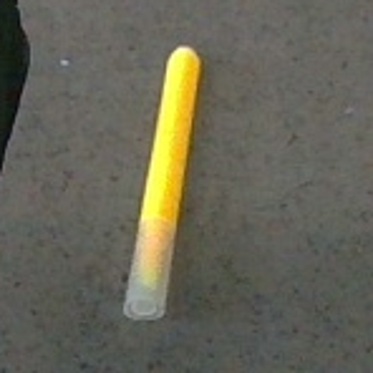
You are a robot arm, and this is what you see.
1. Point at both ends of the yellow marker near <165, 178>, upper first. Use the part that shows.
<186, 48> and <141, 319>
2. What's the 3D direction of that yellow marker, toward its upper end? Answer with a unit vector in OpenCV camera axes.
x=0.10, y=-0.81, z=0.58
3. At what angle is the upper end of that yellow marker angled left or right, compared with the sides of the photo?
9° right.
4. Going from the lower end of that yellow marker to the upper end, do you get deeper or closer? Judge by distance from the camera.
Deeper.
